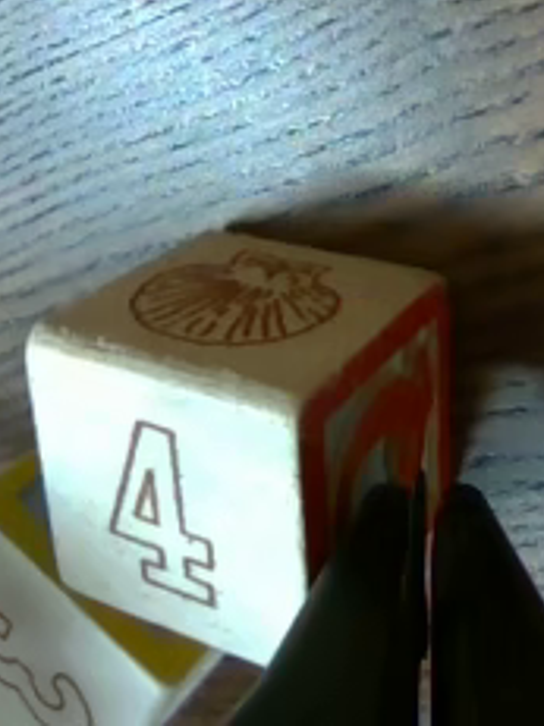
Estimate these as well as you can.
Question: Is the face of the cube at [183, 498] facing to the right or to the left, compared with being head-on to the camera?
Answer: left

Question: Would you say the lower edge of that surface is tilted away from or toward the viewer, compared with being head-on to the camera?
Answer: away

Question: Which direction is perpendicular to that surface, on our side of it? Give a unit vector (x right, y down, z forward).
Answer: x=-0.53, y=0.42, z=-0.74

